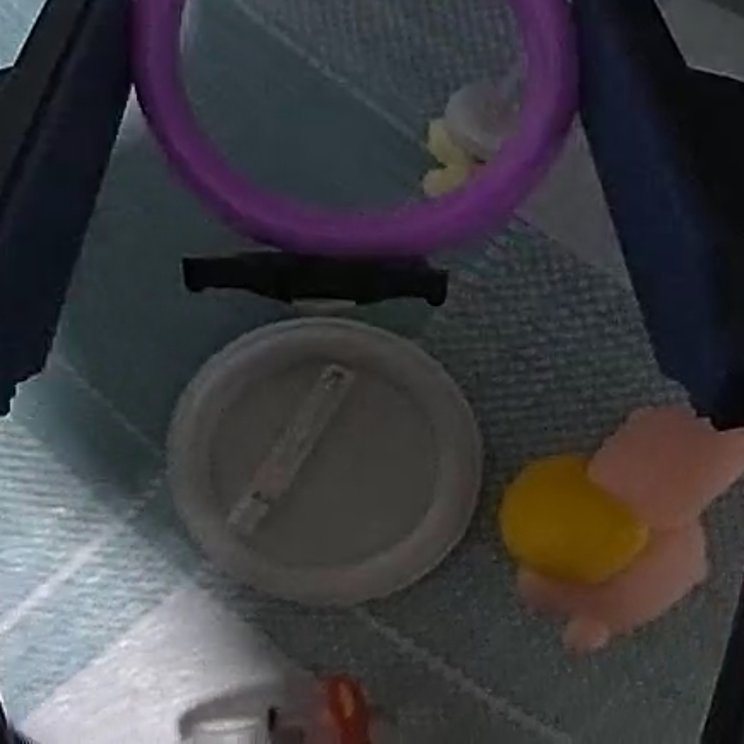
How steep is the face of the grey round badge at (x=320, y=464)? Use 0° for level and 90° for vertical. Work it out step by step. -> Normal (right, down, forward): [-0.12, 0.03, -0.99]
Up: [-0.12, 0.04, -0.99]
Result: 1 degree
